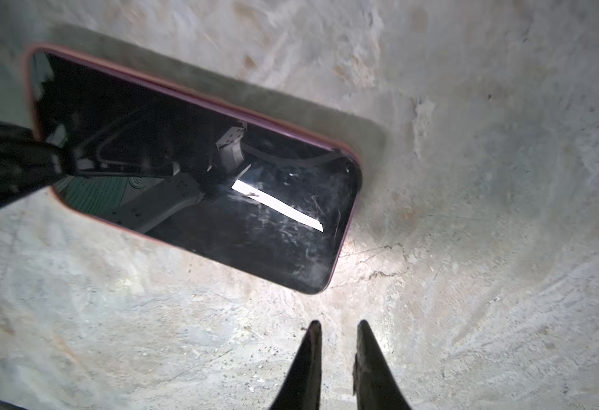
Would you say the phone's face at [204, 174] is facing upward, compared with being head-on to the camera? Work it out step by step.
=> Normal (right, down, forward): x=-0.27, y=0.36, z=-0.89
Result: nope
